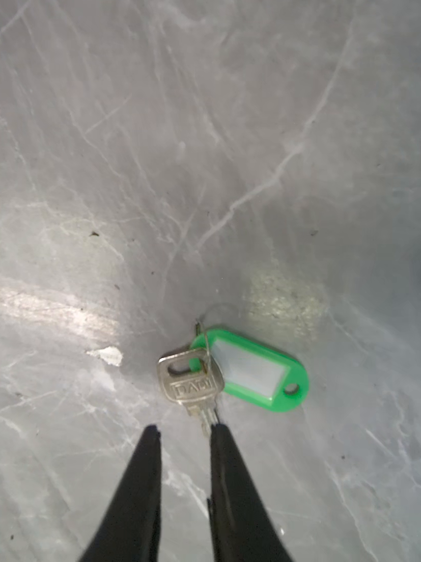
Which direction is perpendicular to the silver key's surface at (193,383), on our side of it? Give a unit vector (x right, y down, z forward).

[0.06, 0.29, -0.95]

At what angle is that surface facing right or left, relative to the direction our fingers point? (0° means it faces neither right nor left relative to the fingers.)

Left by 1°.

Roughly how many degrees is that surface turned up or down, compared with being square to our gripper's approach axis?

Up by 15°.

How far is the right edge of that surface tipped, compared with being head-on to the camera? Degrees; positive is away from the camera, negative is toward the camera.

1

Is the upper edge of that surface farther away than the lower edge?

No.

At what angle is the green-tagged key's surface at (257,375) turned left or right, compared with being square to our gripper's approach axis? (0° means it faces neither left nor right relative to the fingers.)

Left by 2°.

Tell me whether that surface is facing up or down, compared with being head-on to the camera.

Down.

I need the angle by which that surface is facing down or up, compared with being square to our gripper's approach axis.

Up by 15°.

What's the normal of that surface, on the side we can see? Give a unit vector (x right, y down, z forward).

[0.05, 0.30, -0.95]

